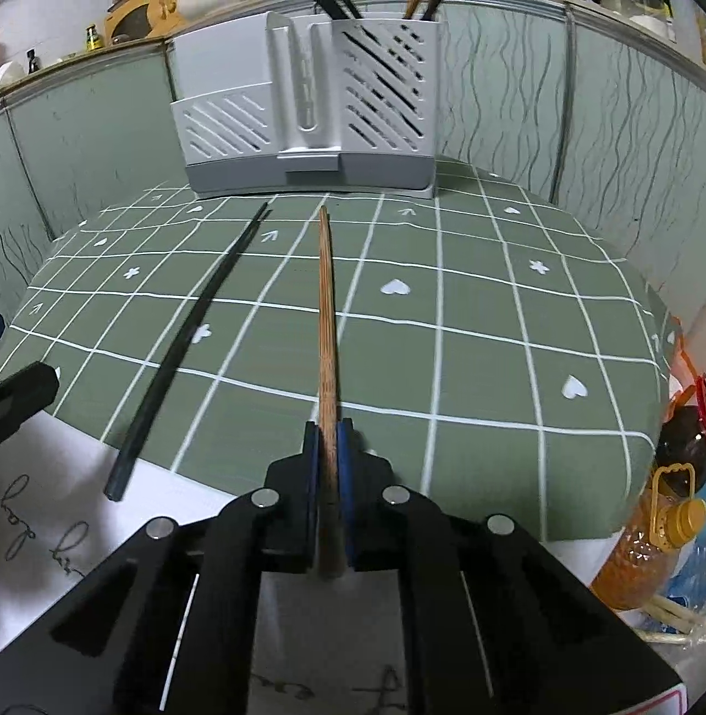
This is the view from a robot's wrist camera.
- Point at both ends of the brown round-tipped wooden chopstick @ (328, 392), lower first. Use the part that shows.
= (331, 576) and (324, 205)
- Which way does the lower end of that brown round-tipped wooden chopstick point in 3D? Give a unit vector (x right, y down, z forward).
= x=0.06, y=0.77, z=-0.64
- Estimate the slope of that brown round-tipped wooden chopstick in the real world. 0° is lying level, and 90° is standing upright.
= 0°
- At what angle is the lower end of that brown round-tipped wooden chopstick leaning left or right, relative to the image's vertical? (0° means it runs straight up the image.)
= 1° right
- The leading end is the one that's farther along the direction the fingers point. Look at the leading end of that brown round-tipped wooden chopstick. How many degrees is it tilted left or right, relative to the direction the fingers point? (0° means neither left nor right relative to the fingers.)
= 1° left
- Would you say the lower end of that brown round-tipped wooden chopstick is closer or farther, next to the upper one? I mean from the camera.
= closer
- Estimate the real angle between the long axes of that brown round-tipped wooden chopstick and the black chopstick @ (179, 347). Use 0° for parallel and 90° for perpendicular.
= 10°
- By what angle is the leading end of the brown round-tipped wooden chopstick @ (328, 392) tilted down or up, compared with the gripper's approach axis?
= 34° up
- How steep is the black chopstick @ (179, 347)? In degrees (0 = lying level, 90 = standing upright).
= 1°
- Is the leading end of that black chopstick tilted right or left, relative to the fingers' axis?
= right
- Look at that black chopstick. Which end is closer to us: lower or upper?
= the lower end
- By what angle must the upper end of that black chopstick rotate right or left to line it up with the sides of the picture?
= turn it 28° left
